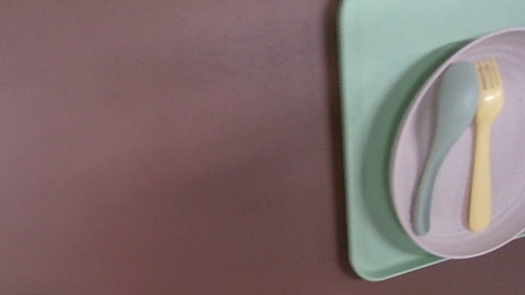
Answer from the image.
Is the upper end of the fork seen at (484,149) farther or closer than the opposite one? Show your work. Ends: upper (492,58); lower (477,231)
Axis, lower to upper (right, down, forward): [-0.18, -0.95, -0.25]
Result: Closer.
